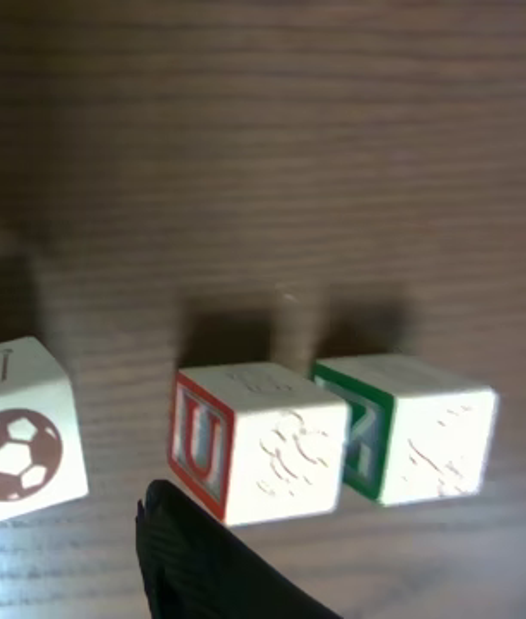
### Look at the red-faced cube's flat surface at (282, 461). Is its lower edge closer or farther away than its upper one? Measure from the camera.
farther away

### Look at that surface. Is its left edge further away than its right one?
no

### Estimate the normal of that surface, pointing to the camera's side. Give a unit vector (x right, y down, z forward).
(0.57, 0.21, -0.79)

